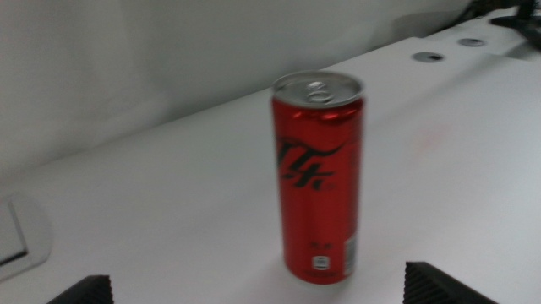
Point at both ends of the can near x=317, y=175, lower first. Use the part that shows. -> x=317, y=283 and x=317, y=71
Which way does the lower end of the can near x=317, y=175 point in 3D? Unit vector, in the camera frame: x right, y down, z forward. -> x=0.07, y=0.83, z=0.55
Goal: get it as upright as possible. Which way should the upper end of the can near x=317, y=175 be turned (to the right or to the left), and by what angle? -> Turn it 2° left.
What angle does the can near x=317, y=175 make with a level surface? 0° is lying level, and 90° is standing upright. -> 88°.
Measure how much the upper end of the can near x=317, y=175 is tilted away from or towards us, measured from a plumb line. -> 1° away.
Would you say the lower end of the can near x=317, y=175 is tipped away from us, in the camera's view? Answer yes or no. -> Yes.
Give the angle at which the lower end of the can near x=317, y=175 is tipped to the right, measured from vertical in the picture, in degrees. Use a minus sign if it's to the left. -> 0
